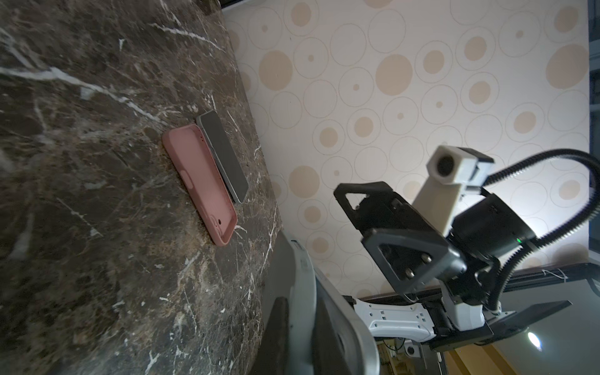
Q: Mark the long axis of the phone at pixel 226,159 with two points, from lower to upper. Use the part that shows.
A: 244,201 and 206,112
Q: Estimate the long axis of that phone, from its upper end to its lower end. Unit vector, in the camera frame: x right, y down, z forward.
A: x=0.29, y=0.88, z=0.37
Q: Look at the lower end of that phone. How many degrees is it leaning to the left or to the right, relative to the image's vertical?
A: to the right by 23°
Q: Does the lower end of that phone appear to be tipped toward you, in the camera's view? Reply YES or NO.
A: NO
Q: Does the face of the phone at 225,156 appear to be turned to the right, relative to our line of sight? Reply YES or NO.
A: YES
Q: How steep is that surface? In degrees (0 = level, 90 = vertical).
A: 2°
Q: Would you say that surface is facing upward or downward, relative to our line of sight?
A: upward
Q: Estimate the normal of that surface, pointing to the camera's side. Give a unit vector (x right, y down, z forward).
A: x=0.95, y=-0.27, z=-0.14
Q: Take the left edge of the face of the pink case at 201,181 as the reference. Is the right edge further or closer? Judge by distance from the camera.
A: further
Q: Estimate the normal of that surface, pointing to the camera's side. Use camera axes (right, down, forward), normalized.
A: x=0.97, y=-0.21, z=-0.10
